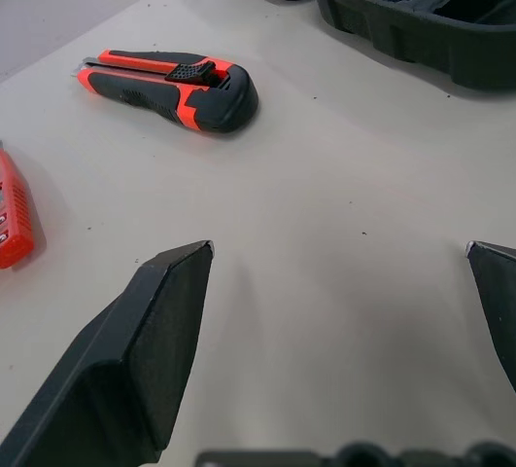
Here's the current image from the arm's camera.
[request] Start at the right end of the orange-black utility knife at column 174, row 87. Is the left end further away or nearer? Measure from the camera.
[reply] further away
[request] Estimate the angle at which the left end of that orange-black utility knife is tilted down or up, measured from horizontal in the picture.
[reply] 12 deg up
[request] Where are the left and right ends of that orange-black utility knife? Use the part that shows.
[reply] column 76, row 67 and column 257, row 104
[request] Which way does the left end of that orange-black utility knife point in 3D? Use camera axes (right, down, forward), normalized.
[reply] x=-0.74, y=-0.33, z=0.59
